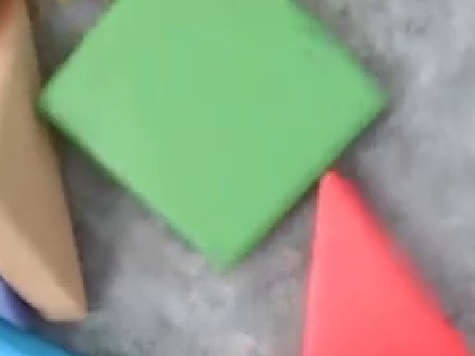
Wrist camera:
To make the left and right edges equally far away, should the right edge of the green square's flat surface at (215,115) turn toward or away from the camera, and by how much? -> turn it 6° away from the camera
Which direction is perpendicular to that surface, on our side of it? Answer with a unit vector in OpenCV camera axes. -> (-0.08, 0.11, -0.99)
